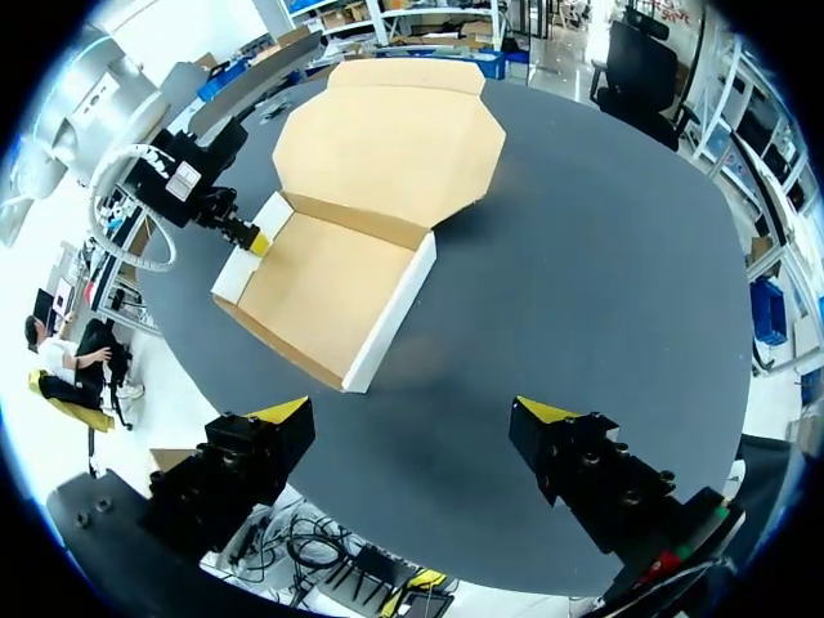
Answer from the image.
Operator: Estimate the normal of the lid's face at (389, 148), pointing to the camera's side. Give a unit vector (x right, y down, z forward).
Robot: (-0.39, 0.09, -0.92)
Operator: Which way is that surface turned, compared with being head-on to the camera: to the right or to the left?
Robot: To the left.
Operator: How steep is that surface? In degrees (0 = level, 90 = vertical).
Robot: 28°.
